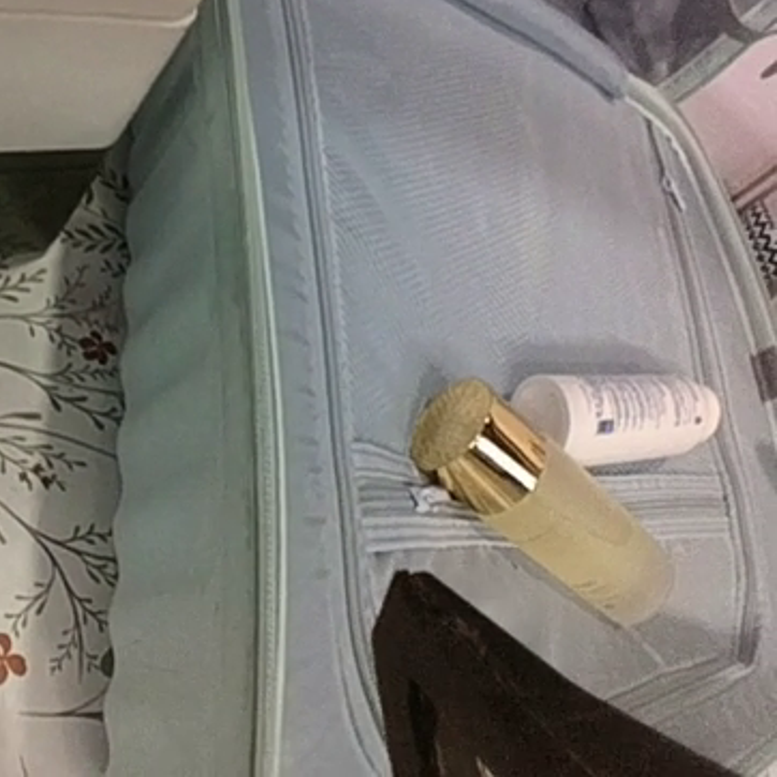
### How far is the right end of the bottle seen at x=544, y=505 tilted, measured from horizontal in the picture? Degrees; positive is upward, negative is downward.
-39

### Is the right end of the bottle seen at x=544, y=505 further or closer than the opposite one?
further

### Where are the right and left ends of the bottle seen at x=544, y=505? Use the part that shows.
x=664, y=602 and x=423, y=410

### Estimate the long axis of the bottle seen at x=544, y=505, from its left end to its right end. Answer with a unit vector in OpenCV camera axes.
[0.70, 0.53, 0.48]

